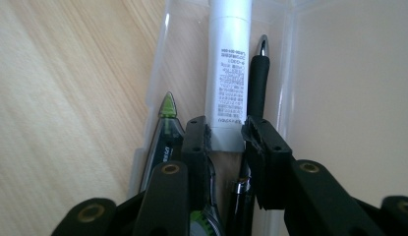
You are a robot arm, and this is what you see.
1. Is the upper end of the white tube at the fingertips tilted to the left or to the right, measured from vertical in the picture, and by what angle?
to the right by 3°
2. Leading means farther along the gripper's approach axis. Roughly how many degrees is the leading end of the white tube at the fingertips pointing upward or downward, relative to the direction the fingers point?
upward by 74°
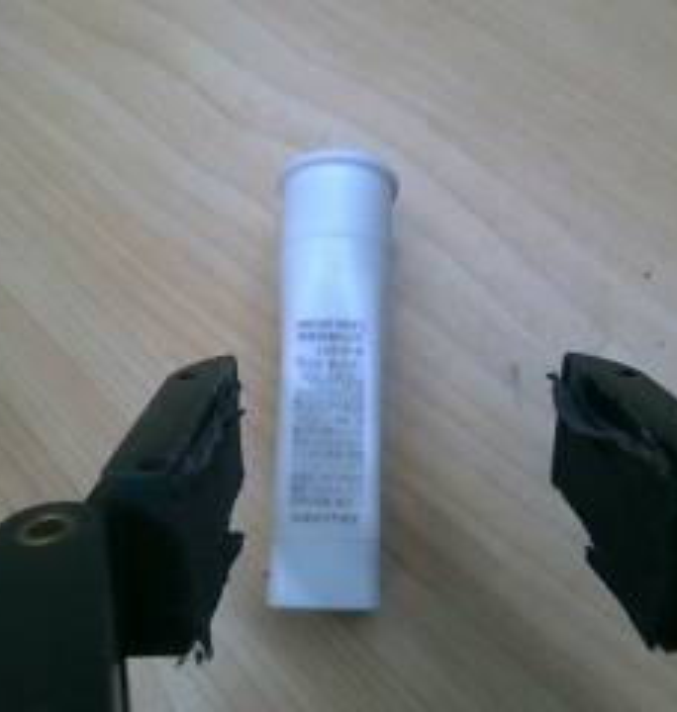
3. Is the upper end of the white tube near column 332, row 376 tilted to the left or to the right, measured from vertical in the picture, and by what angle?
to the right by 1°
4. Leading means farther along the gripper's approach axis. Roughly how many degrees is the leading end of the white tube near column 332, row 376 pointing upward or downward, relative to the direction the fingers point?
upward by 57°
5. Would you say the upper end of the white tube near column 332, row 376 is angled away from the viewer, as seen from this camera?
yep
